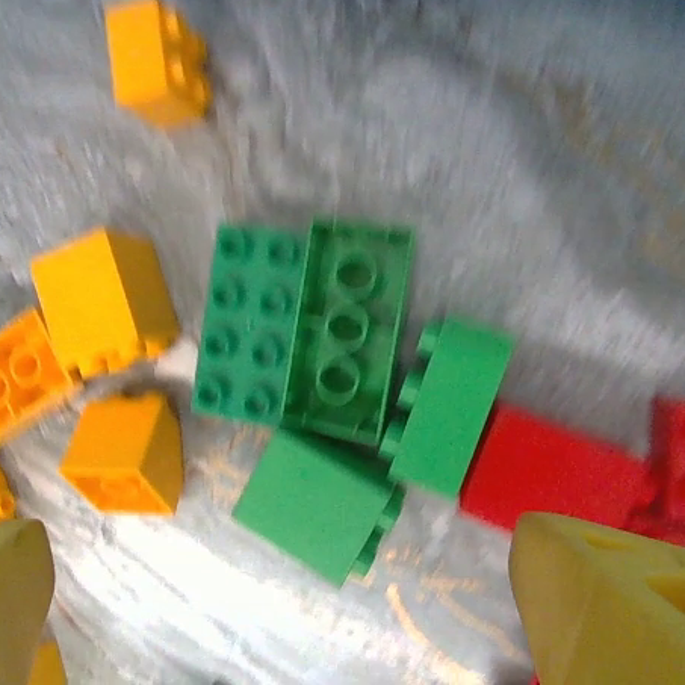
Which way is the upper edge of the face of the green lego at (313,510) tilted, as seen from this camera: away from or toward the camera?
Toward the camera.
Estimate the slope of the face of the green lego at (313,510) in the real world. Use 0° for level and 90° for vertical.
3°.
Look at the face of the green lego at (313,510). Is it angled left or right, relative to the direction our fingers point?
Left.
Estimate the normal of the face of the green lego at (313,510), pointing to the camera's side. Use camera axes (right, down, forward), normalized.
x=-0.17, y=0.09, z=-0.98
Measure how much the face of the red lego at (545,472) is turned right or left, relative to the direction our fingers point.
18° left.
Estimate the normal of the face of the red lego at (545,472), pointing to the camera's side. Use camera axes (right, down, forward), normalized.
x=-0.18, y=0.07, z=-0.98
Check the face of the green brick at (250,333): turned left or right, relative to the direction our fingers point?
Left.
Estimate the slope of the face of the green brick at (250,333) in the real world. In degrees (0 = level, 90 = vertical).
2°.
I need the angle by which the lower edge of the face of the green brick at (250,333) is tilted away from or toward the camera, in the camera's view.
2° away from the camera.
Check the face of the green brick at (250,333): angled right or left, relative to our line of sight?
Left.
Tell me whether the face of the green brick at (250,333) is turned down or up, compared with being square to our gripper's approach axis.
Up.
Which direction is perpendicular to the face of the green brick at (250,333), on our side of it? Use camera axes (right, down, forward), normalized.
x=-0.22, y=0.04, z=-0.97
